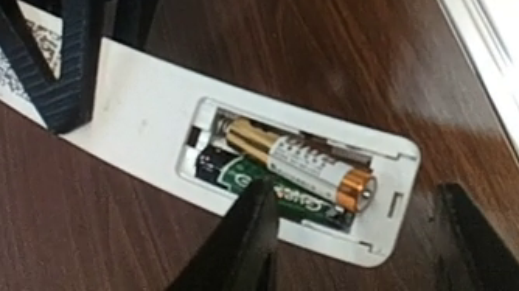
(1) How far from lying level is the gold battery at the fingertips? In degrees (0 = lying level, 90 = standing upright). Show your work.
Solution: Ends: left x=223, y=125; right x=373, y=195
Axis, right to left (right, down, forward): x=-0.80, y=-0.40, z=0.45
Up: x=-0.53, y=-0.01, z=-0.85
Result: 3 degrees
